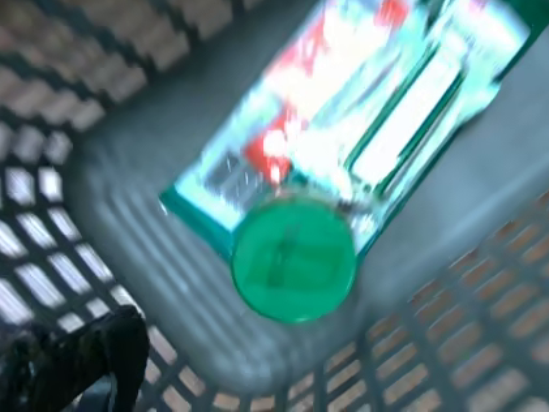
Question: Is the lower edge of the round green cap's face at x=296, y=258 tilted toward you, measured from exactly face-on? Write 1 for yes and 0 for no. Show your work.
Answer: Normal (right, down, forward): [-0.11, 0.17, -0.98]
Result: 0

